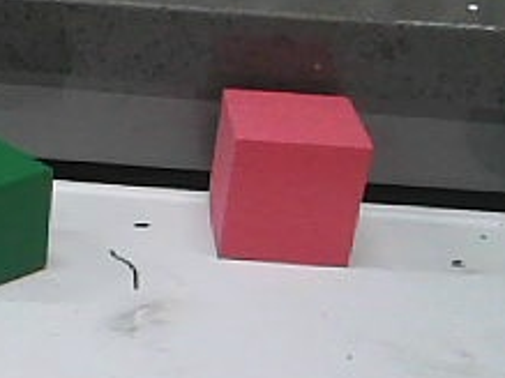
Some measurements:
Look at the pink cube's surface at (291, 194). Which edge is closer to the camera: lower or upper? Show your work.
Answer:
Normal (right, down, forward): x=0.07, y=0.45, z=-0.89
Result: the upper edge
